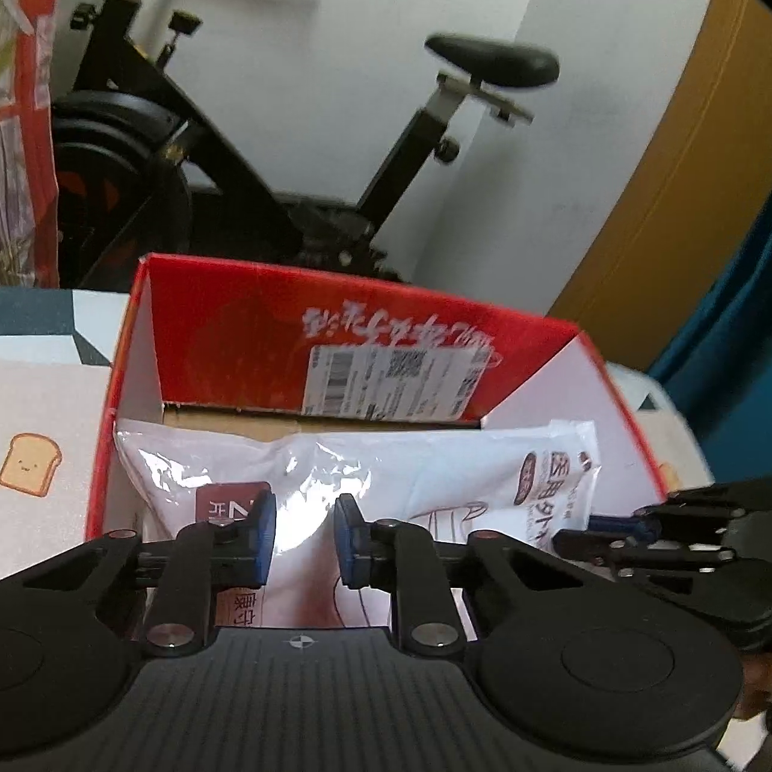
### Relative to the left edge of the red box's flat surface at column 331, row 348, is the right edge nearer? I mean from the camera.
no

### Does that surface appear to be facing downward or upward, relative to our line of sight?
down

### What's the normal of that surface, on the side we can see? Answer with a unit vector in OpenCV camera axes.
x=0.24, y=0.71, z=-0.66

